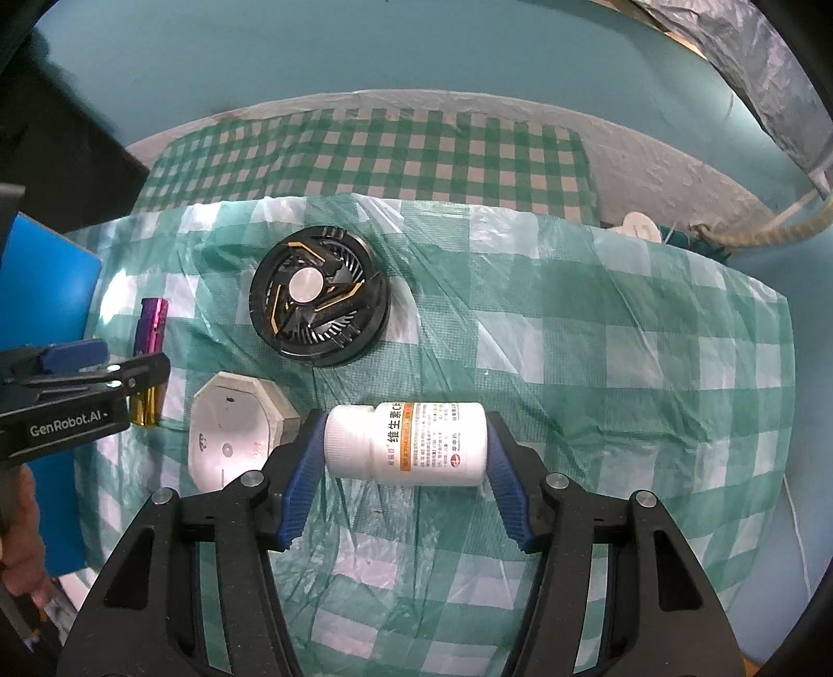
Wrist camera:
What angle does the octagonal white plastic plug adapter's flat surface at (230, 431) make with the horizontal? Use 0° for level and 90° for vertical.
1°
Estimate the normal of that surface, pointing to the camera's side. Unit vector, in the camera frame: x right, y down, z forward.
x=-0.06, y=-0.20, z=-0.98
